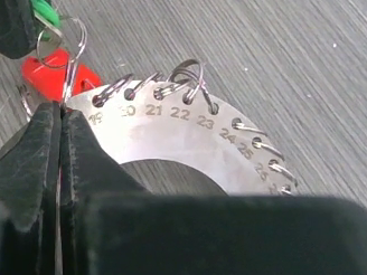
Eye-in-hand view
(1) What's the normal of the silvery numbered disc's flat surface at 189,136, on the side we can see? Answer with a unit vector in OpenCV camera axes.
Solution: x=0.45, y=0.15, z=-0.88
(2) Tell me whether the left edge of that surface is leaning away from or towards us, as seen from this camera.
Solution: Towards.
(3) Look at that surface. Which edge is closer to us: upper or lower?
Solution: Upper.
